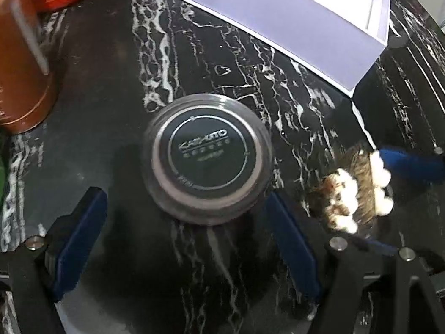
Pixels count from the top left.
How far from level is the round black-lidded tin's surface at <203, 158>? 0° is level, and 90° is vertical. 2 deg
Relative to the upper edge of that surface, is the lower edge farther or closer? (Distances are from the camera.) Closer
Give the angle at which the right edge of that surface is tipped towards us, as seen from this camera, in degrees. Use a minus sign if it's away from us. -8
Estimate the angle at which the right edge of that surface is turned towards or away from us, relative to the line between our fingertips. 3 deg away
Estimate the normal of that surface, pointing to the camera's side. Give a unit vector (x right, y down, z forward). (0.19, -0.29, -0.94)
